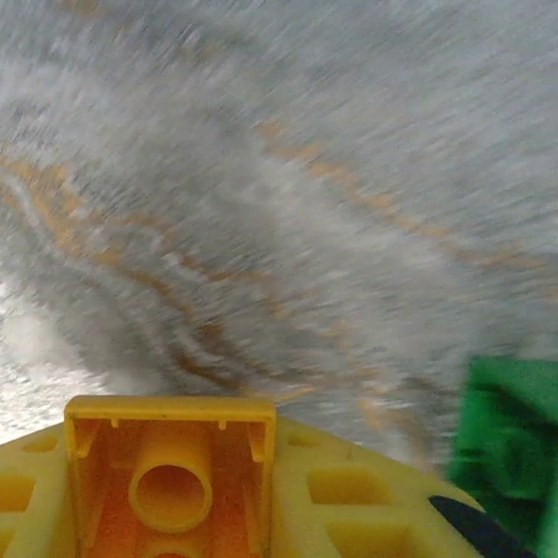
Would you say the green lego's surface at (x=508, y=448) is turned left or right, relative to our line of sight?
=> left
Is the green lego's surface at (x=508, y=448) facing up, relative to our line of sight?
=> yep
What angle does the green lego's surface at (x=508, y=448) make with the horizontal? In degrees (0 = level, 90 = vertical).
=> 90 degrees
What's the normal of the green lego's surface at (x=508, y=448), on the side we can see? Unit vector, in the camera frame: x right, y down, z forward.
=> [-0.96, -0.19, -0.21]
